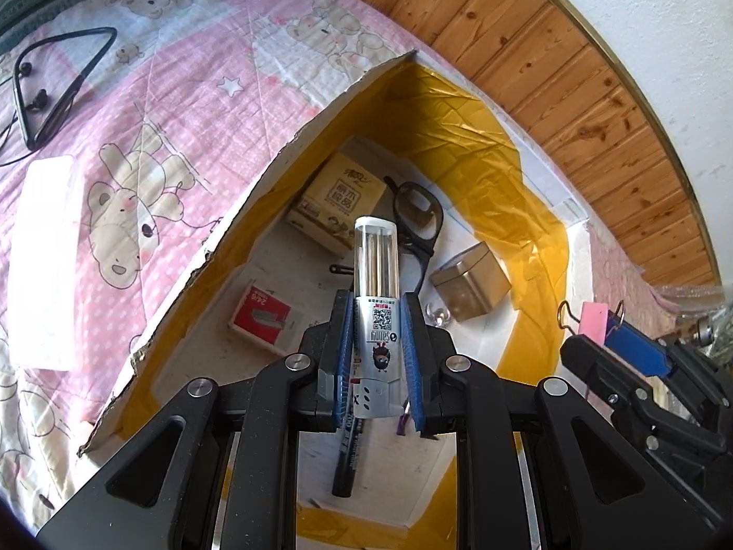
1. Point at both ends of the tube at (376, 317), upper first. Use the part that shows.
(374, 216) and (378, 418)
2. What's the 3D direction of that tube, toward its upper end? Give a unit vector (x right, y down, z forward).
(-0.01, -0.95, 0.33)
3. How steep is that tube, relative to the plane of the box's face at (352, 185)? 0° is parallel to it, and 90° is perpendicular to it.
2°
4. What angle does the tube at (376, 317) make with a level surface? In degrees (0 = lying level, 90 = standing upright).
2°
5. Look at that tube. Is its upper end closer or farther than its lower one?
farther
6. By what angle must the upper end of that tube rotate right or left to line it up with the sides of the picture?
turn it 1° right
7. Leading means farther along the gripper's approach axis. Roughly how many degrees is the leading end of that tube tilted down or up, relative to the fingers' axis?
45° up
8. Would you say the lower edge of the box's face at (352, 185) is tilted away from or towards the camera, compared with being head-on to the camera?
towards the camera
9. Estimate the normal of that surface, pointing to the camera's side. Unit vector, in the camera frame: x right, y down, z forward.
(0.44, -0.27, -0.86)
